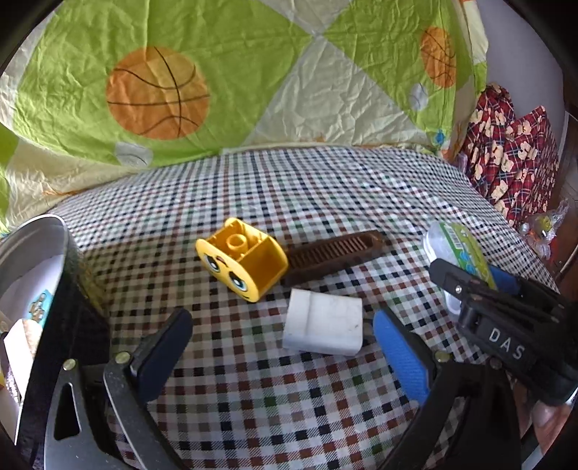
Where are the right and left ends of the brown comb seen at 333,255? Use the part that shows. 390,238 and 276,272
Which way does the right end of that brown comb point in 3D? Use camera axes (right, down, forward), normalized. x=0.92, y=-0.21, z=0.34
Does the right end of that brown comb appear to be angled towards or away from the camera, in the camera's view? away from the camera
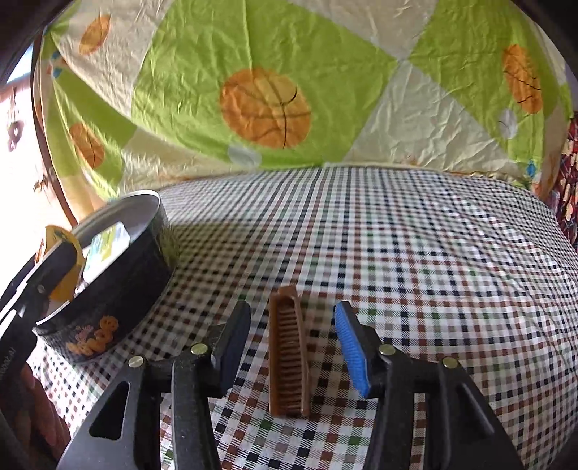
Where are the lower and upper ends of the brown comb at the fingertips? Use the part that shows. 290,418 and 285,287
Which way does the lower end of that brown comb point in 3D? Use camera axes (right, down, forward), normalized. x=0.04, y=0.58, z=-0.81
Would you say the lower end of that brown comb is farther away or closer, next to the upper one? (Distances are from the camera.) closer
